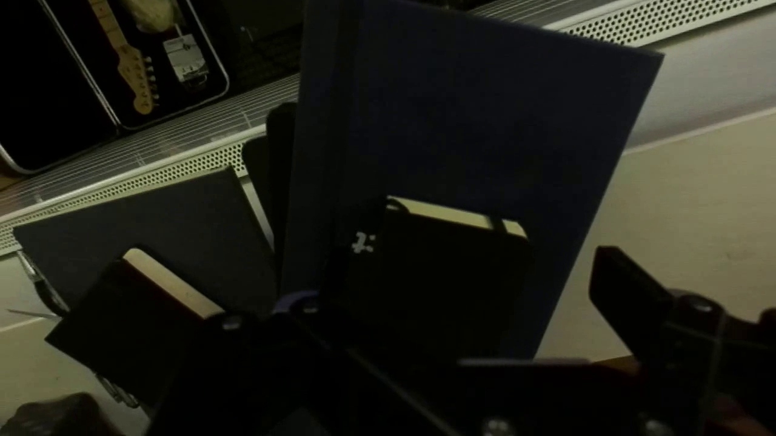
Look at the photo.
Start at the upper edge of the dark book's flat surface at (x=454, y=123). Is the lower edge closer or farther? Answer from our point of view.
Farther
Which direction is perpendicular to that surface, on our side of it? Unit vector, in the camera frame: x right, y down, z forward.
x=-0.03, y=0.43, z=-0.90
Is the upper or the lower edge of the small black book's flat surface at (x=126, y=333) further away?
The lower edge
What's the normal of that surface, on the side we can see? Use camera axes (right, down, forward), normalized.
x=-0.04, y=0.43, z=-0.90
